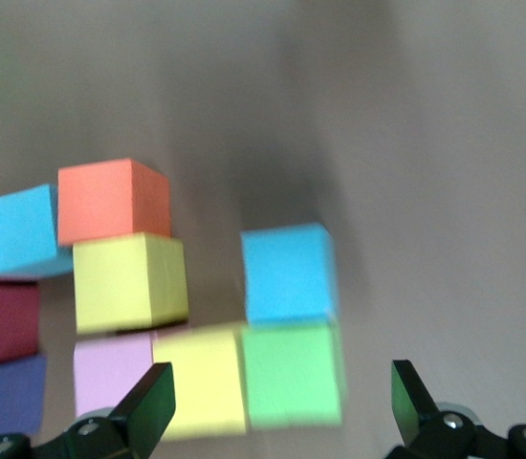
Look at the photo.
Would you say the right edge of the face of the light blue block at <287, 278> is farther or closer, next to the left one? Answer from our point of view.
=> Closer.
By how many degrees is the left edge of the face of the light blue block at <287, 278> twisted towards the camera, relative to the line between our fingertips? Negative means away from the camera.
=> -9
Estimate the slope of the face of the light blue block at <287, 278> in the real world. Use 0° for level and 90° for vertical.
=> 2 degrees.
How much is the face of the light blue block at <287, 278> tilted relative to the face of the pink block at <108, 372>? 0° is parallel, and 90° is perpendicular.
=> 3 degrees.
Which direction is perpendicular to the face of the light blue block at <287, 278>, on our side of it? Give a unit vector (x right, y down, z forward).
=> (-0.26, -0.17, -0.95)
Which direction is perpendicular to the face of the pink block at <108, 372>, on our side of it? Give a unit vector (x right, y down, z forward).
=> (-0.31, -0.19, -0.93)
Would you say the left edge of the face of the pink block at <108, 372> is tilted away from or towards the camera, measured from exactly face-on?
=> Away from the camera.
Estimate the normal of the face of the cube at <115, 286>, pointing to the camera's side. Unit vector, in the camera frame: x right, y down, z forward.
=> (-0.23, -0.13, -0.96)
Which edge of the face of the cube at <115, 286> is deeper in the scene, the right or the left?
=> The left edge.
